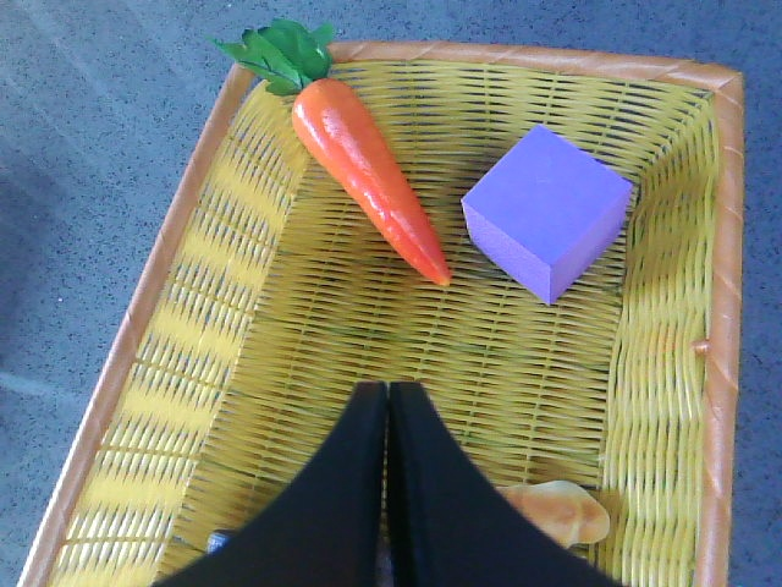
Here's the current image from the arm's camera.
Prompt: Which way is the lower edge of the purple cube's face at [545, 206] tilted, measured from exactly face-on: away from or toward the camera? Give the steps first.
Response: Normal (right, down, forward): x=-0.21, y=-0.33, z=-0.92
Result: Toward.

